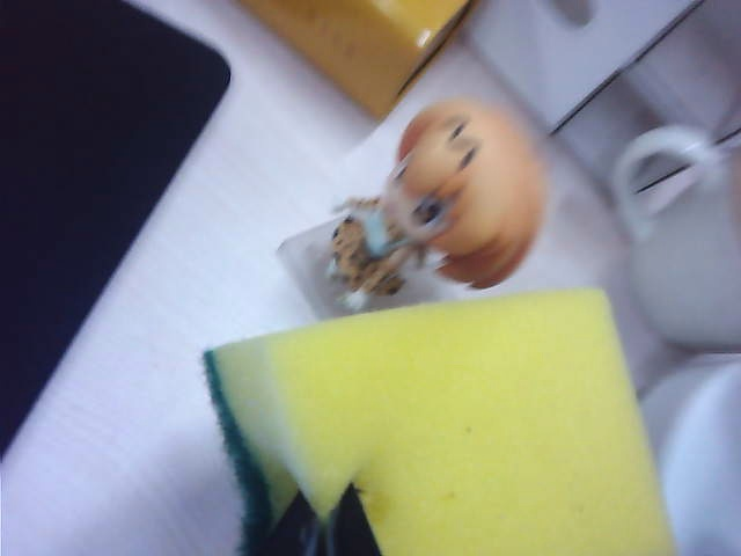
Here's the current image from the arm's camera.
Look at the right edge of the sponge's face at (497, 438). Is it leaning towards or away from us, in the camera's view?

away from us

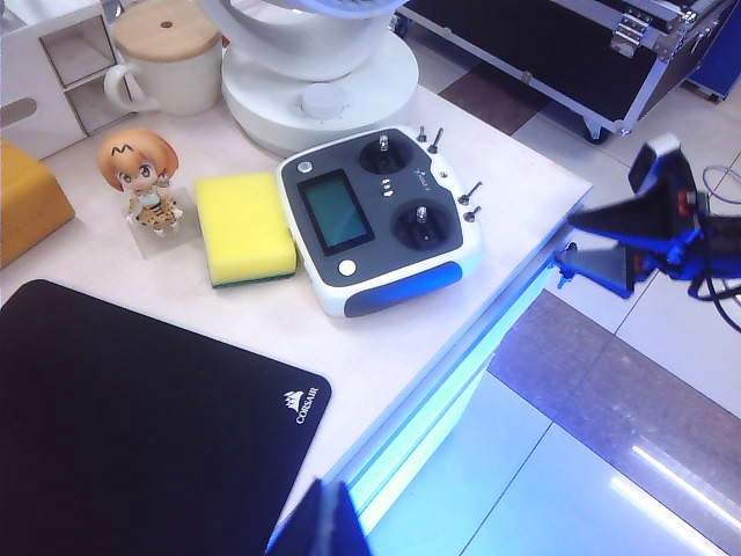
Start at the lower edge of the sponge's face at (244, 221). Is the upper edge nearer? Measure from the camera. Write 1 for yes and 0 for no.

0

